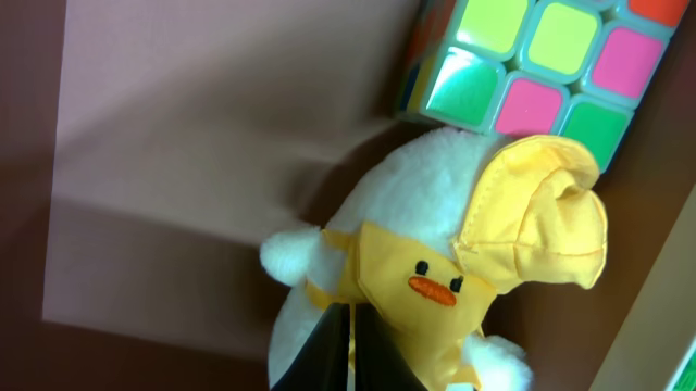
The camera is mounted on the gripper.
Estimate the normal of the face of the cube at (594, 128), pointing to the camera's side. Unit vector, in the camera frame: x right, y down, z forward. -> x=0.10, y=0.27, z=-0.96
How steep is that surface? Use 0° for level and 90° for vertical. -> 2°.
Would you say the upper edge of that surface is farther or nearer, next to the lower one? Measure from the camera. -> Nearer.
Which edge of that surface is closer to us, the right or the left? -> Left.
